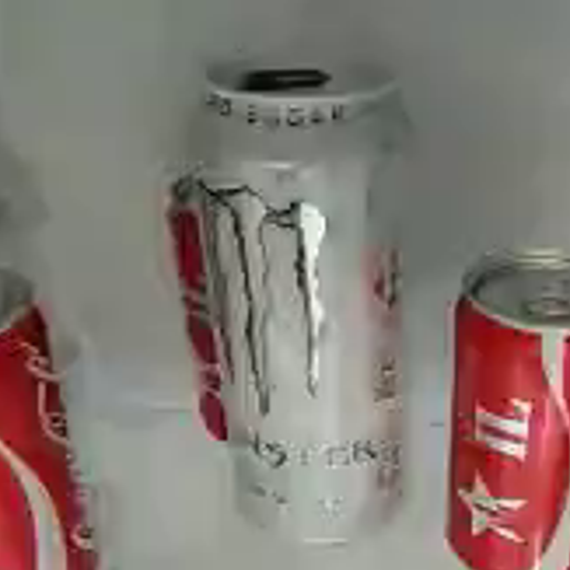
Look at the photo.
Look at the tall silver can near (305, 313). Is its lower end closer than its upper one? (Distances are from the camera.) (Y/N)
N
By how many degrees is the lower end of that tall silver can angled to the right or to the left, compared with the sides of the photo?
Right by 3°
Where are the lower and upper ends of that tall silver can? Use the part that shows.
(318, 542) and (291, 64)
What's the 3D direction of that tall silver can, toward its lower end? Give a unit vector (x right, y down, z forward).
[0.05, 0.91, 0.41]
